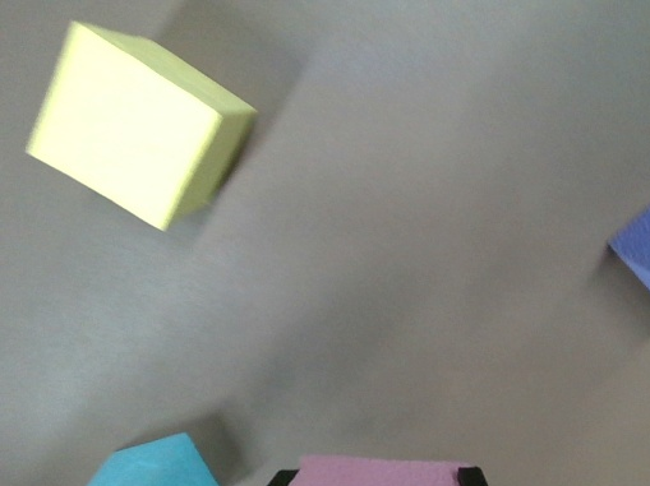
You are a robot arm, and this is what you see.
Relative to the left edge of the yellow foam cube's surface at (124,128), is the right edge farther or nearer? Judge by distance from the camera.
Nearer

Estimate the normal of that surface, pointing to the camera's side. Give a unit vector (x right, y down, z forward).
[-0.13, 0.28, -0.95]

